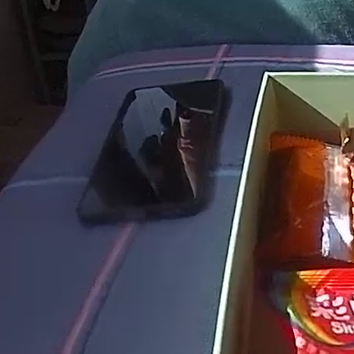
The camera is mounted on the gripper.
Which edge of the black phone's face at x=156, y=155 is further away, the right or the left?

Left

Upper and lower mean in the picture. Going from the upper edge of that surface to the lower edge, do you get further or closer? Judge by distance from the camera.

Closer

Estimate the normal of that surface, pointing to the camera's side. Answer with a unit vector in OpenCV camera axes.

(-0.16, -0.81, -0.57)

